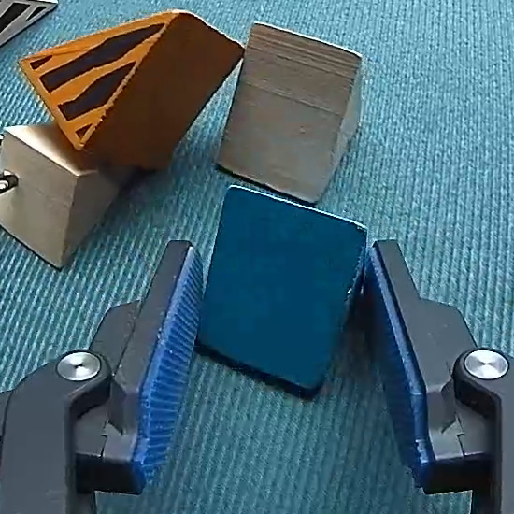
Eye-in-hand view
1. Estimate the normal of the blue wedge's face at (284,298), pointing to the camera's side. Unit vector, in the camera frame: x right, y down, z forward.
x=-0.36, y=0.26, z=-0.90
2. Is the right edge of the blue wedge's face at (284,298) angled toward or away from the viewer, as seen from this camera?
toward
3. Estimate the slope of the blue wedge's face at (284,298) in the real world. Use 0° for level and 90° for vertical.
40°
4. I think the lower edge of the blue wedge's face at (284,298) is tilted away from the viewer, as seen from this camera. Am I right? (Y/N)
Y
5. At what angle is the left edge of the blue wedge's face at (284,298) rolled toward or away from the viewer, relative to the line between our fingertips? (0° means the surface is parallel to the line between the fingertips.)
18° away
